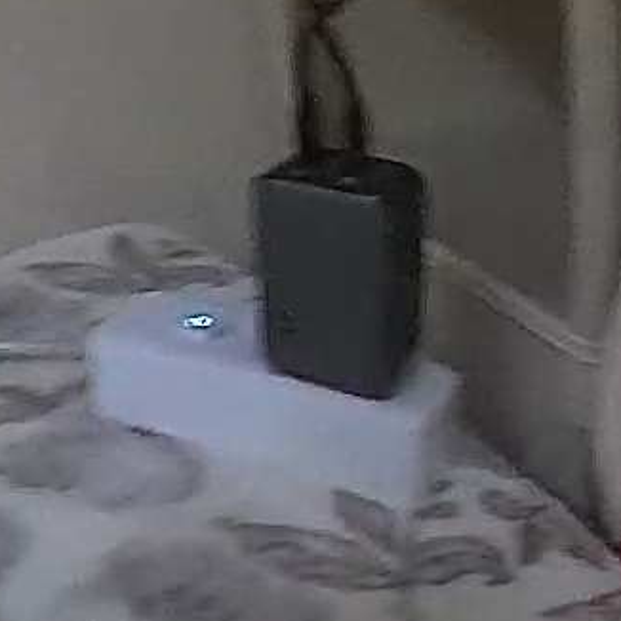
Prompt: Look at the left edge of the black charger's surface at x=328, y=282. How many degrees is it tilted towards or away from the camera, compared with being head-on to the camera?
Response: away by 15°

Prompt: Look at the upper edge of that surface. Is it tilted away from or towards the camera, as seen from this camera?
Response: towards

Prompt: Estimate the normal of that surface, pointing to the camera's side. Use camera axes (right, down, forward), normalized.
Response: (-0.25, 0.42, -0.87)

